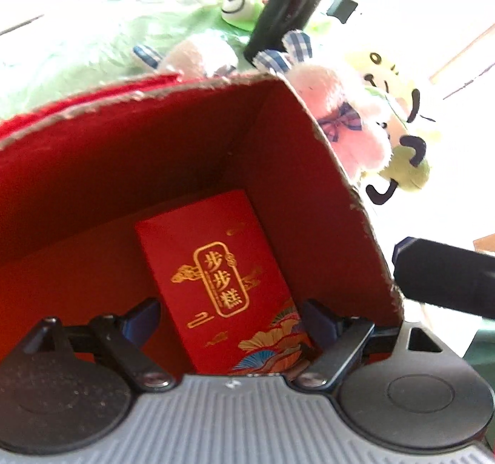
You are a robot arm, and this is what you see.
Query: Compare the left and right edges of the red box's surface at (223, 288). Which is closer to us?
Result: the left edge
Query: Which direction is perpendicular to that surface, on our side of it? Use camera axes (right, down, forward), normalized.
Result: [0.31, -0.29, -0.90]
